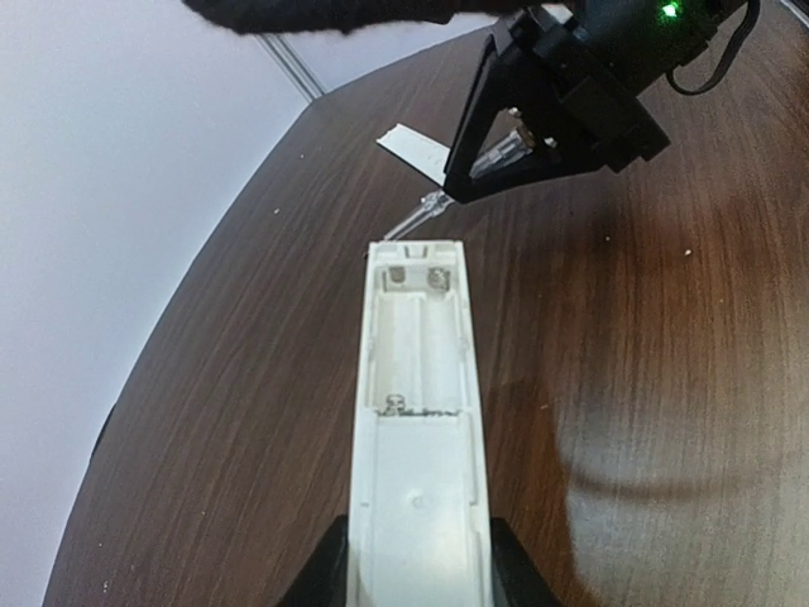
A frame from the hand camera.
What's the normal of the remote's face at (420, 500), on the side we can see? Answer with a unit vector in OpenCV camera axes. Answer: (-0.06, -0.67, -0.74)
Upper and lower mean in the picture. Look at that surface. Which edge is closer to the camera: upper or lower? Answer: Lower.
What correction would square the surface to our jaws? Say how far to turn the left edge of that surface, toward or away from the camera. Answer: Turn it 2° toward the camera.
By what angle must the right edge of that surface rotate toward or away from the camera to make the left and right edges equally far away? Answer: Turn it 2° away from the camera.
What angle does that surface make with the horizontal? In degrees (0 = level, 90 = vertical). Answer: 27°.
